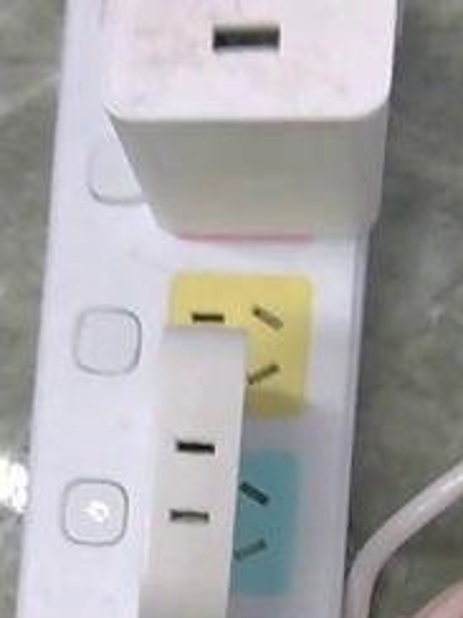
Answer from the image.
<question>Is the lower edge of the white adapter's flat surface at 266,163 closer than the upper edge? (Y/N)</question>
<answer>N</answer>
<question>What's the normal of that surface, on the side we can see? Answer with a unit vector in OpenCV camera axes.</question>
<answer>(-0.07, 0.94, -0.34)</answer>
